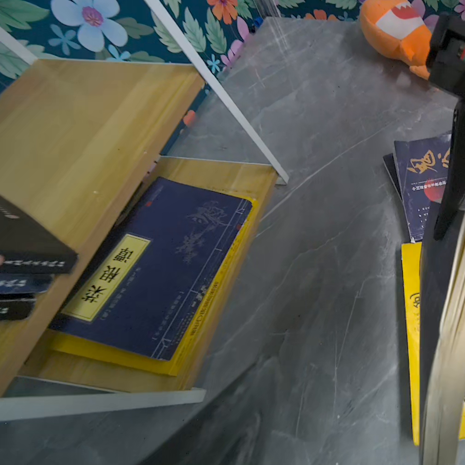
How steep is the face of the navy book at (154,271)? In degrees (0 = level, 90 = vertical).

10°

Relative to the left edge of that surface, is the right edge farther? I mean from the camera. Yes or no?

no

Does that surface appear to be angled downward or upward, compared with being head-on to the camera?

upward

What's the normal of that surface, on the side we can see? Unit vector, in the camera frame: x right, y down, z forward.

[-0.36, -0.42, -0.83]

